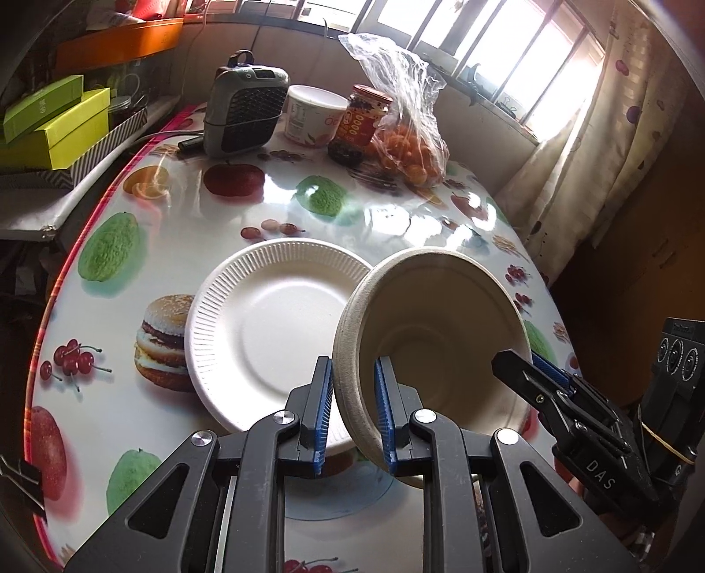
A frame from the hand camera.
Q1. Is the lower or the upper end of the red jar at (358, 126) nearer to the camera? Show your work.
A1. Ends: lower (340, 164); upper (376, 89)
Axis, upper to lower (right, down, forward): (-0.38, 0.56, 0.73)
Result: upper

